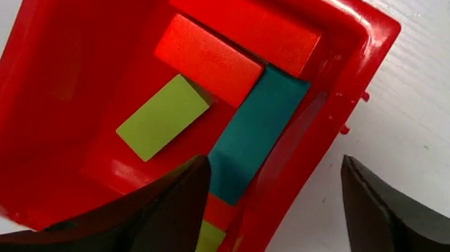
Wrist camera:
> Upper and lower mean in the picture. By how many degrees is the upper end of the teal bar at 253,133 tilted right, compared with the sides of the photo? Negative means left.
31
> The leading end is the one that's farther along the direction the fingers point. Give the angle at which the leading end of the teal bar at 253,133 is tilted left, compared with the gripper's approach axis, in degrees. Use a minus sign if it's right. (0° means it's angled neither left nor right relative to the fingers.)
-34
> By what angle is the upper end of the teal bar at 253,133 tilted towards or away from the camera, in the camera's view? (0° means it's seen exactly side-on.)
3° away
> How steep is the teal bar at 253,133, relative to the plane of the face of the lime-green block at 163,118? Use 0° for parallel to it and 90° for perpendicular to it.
18°
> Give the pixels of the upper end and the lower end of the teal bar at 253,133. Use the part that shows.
290,72 and 215,195
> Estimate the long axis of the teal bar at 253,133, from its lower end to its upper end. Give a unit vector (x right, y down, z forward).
x=0.52, y=-0.85, z=0.03
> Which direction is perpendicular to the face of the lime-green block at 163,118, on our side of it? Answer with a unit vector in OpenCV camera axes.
x=-0.20, y=0.21, z=-0.96
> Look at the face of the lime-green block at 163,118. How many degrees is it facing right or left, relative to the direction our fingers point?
2° left
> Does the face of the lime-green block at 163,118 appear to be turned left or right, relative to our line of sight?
left
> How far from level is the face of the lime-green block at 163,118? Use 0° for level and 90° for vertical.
0°
